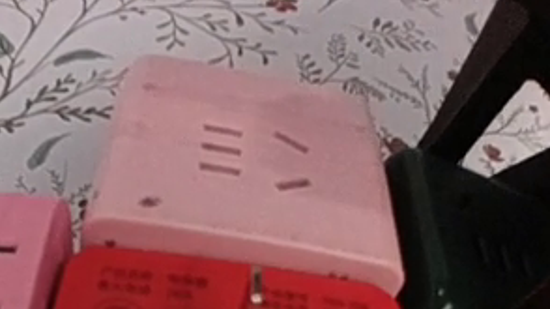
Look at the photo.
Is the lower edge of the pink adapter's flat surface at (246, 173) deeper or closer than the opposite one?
closer
